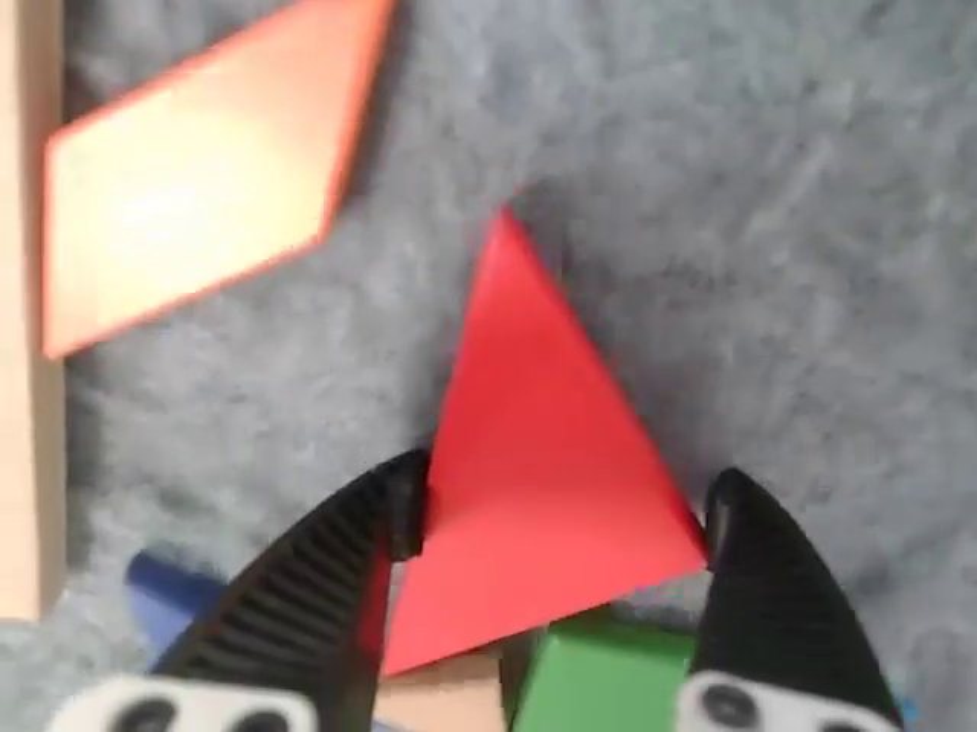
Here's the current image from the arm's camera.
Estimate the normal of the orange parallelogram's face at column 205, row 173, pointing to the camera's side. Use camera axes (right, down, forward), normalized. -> [-0.06, 0.48, -0.88]
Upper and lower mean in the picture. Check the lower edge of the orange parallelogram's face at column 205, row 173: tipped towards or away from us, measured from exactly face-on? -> Away
